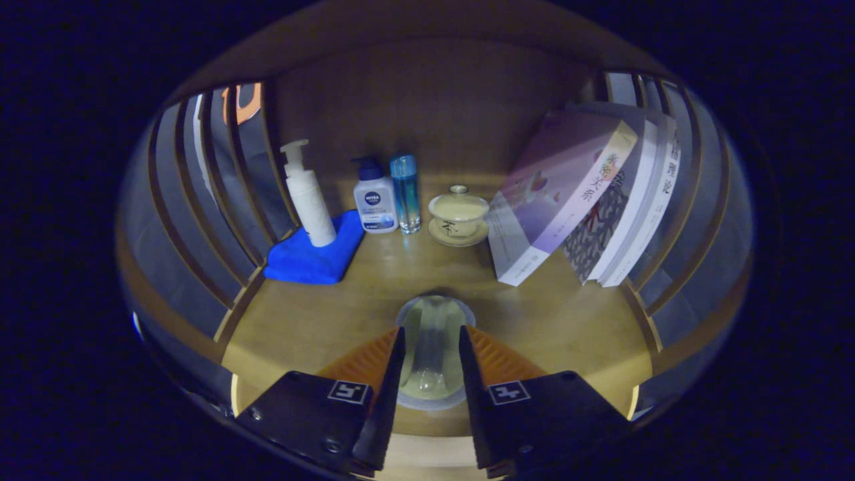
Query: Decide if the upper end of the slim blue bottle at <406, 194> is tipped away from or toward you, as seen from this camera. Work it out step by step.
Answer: Ends: upper <403, 154>; lower <410, 234>
Axis, lower to upper (right, down, forward): x=-0.02, y=-0.73, z=-0.68
Result: toward
